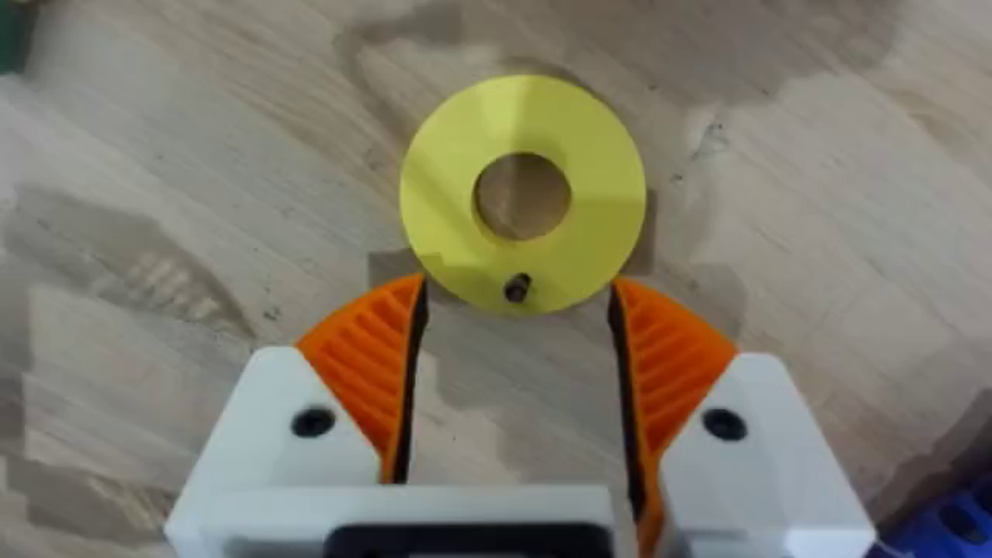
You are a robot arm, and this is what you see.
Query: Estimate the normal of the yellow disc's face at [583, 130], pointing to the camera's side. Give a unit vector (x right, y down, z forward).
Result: x=-0.04, y=0.35, z=-0.93
